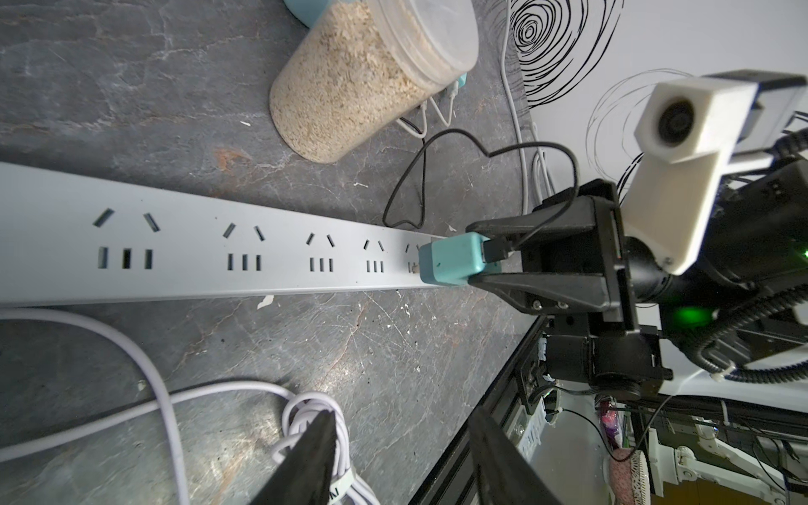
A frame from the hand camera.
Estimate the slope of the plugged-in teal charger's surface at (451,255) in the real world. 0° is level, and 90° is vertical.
78°.
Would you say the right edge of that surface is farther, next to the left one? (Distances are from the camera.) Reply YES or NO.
NO
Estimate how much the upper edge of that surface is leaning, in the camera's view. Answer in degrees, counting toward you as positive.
-6
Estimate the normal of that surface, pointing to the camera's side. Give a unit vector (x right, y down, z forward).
x=-0.54, y=-0.10, z=-0.84
